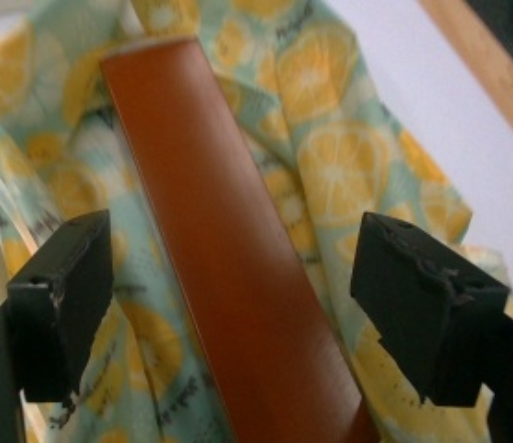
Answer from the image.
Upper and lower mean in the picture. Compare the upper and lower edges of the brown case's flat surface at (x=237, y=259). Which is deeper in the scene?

the upper edge

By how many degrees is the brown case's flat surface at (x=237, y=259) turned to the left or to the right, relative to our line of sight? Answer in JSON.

{"direction": "right", "degrees": 11}

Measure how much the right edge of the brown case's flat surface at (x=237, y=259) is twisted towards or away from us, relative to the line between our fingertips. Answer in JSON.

{"direction": "away", "degrees": 4}

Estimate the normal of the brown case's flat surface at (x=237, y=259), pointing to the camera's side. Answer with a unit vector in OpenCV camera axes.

x=0.23, y=-0.33, z=-0.92

